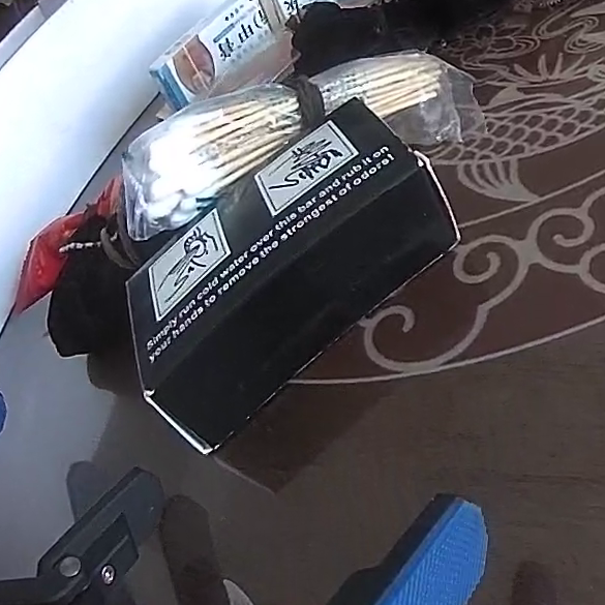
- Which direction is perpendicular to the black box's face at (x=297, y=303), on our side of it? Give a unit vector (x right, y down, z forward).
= [0.29, 0.53, -0.80]
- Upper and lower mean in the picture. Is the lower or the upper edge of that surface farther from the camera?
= Lower.
